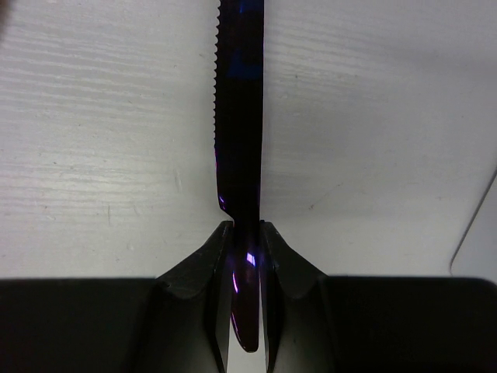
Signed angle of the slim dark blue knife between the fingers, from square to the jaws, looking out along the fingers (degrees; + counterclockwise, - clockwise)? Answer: 2
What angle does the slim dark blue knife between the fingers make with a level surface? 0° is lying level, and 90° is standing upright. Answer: 9°
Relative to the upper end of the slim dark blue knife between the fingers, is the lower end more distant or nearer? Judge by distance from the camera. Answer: more distant
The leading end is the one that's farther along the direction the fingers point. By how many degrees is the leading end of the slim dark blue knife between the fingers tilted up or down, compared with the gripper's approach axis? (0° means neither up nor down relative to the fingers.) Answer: up by 58°
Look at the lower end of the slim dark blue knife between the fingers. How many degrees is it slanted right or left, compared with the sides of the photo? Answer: right by 3°
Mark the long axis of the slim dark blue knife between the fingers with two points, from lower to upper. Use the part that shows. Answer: <249, 351> and <233, 0>
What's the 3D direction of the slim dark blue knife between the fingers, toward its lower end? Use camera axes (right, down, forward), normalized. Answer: x=0.04, y=0.96, z=0.29
